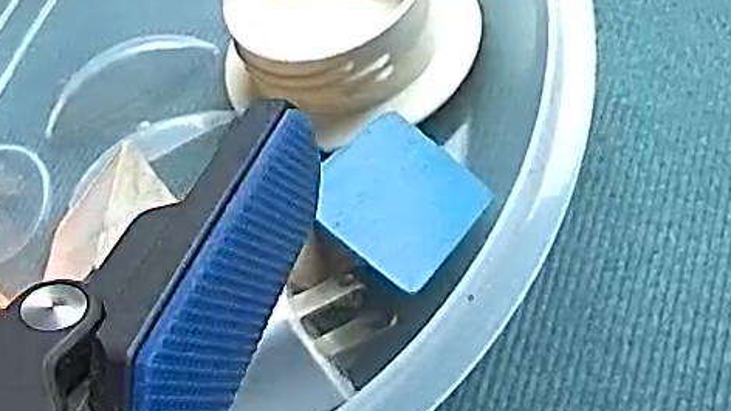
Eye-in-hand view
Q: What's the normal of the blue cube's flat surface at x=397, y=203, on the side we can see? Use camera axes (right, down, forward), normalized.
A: [0.38, -0.56, -0.74]
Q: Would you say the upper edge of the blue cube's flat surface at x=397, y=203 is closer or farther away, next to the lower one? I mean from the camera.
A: Farther away.
